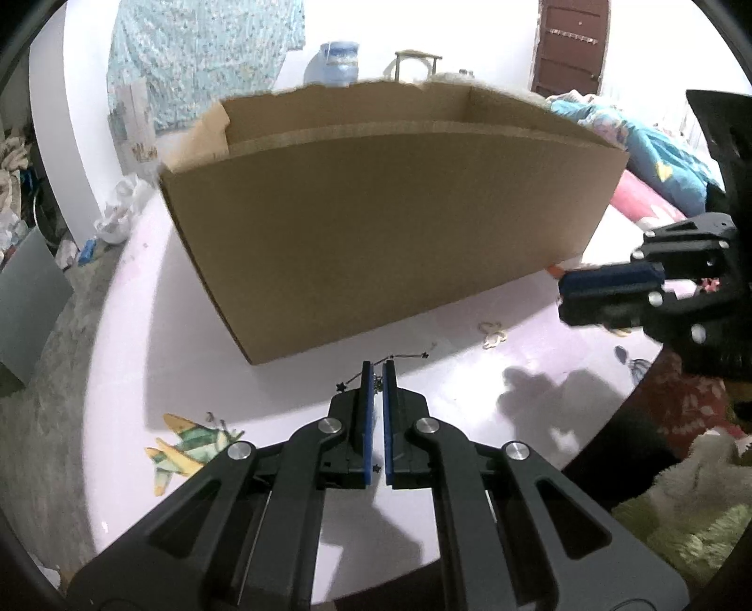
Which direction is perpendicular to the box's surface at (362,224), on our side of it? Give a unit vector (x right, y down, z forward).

x=0.37, y=0.73, z=-0.57

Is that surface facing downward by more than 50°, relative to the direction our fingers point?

no

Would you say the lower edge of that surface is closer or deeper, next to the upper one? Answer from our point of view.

deeper

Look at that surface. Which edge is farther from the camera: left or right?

right

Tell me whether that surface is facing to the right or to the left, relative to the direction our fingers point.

right

